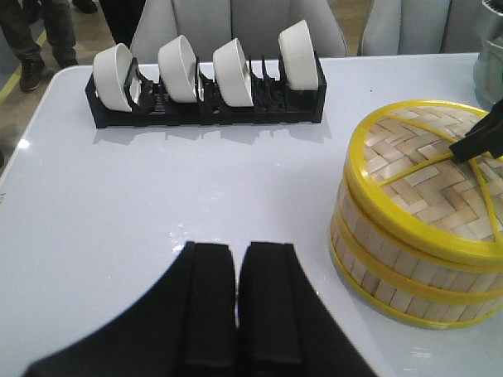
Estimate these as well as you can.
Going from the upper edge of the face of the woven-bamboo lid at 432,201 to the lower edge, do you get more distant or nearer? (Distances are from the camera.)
Nearer.
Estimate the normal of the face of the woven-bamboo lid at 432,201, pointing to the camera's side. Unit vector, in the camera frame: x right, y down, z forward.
(-0.12, -0.59, -0.80)
